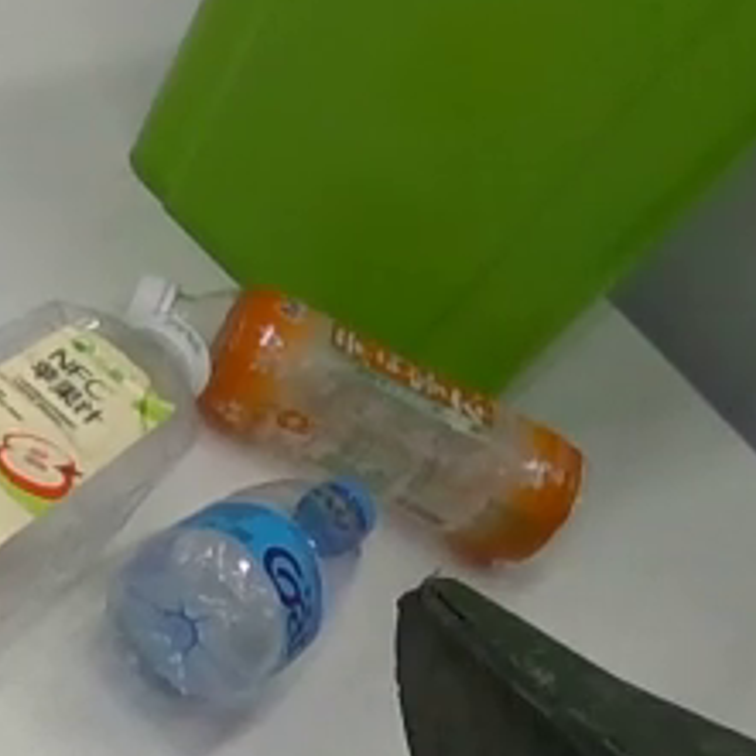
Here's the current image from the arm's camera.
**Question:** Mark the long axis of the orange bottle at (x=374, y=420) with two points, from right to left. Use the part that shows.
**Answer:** (x=566, y=520) and (x=191, y=325)

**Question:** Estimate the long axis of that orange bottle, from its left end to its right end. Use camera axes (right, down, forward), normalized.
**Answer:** (0.85, 0.46, 0.26)

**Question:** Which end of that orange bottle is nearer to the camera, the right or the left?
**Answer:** The left end

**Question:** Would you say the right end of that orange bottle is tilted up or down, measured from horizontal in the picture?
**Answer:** Down

